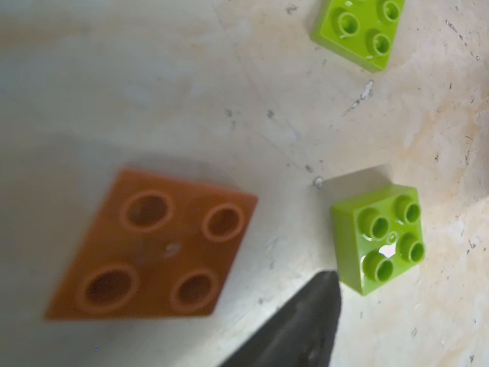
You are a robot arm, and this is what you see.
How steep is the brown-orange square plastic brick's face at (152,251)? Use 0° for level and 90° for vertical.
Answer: 9°.
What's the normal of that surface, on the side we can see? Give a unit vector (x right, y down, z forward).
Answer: (0.17, -0.01, -0.99)
